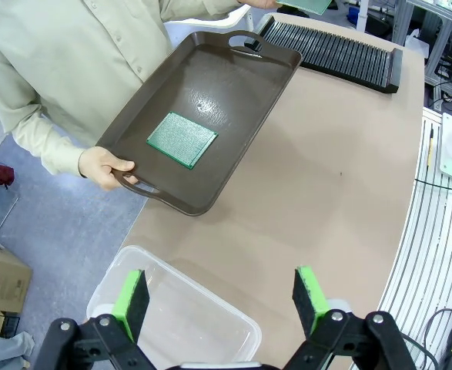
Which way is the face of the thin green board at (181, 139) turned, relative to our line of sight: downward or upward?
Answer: Upward
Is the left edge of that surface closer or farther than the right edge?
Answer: Farther
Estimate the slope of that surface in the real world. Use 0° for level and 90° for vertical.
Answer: 4°
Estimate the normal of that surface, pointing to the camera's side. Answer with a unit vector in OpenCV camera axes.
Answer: x=-0.23, y=-0.40, z=-0.89
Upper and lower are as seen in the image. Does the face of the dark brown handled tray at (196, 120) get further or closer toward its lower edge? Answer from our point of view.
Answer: Closer
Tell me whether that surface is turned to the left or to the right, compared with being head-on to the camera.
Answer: To the left
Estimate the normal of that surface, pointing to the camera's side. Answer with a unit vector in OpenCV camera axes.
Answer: x=-0.25, y=-0.38, z=-0.89
